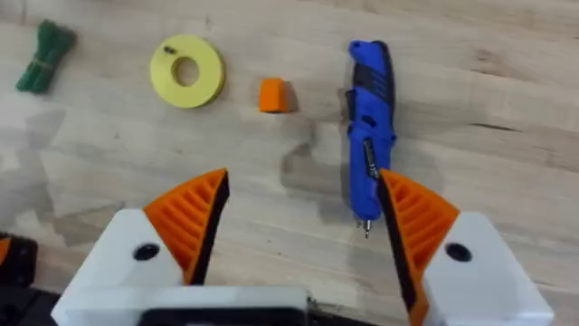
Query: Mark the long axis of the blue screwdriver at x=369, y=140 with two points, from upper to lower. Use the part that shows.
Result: x=375, y=40 and x=364, y=237
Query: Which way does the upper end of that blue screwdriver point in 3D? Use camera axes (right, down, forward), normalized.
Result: (0.04, -0.99, -0.10)
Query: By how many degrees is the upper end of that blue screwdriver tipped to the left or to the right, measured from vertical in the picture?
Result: Right by 3°
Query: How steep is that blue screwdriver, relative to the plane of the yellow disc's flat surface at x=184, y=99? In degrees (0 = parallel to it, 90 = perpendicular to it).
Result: 2°
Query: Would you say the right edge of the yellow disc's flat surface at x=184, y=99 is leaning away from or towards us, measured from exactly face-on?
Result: Towards
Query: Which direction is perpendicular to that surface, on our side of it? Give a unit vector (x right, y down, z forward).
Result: (-0.10, 0.12, -0.99)
